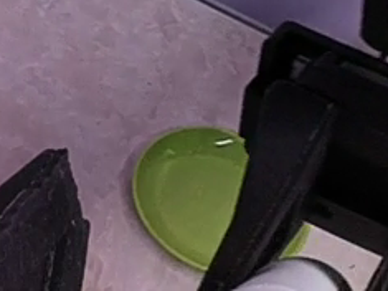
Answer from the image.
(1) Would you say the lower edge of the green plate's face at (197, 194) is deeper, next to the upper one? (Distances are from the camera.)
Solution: no
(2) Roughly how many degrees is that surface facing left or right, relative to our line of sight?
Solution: 20° right
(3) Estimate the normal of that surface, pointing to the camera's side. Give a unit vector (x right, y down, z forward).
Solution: (0.30, -0.59, -0.75)
